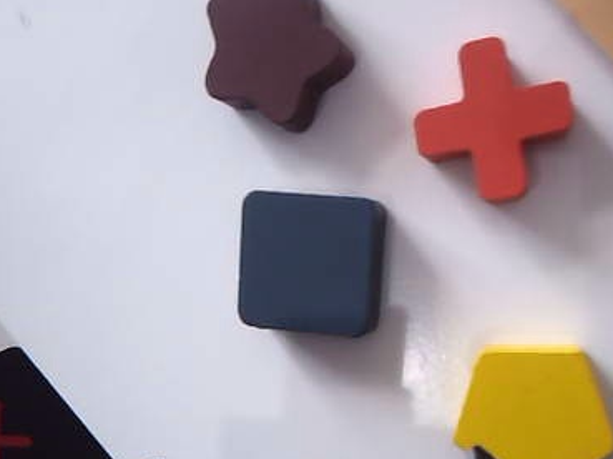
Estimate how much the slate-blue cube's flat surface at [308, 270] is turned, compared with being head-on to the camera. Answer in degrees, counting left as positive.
16
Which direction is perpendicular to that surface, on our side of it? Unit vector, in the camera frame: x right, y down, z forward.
(-0.28, -0.04, -0.96)
